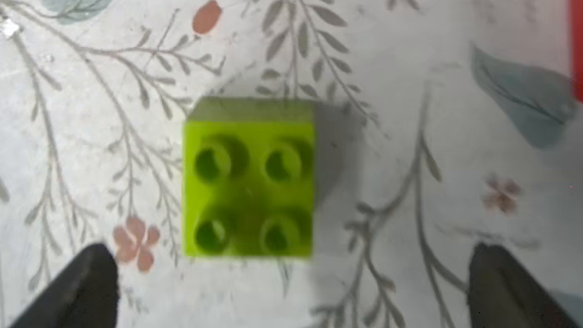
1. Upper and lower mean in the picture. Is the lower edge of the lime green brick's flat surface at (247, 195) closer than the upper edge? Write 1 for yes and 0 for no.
0
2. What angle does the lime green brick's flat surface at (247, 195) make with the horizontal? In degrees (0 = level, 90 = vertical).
2 degrees
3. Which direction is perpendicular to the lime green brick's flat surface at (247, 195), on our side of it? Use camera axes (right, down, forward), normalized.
x=0.01, y=0.35, z=-0.94
